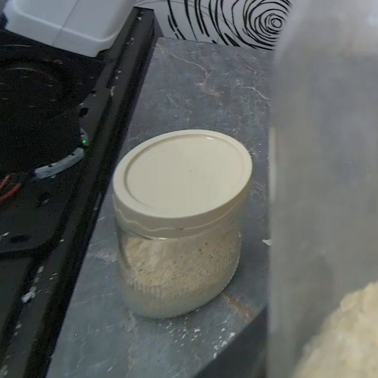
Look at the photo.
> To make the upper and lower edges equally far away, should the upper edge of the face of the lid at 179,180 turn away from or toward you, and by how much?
turn it 42 deg toward me
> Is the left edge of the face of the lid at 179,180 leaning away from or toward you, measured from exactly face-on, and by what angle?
3 deg away from me
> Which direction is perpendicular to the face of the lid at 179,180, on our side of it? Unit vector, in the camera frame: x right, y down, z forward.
x=-0.04, y=-0.65, z=-0.76
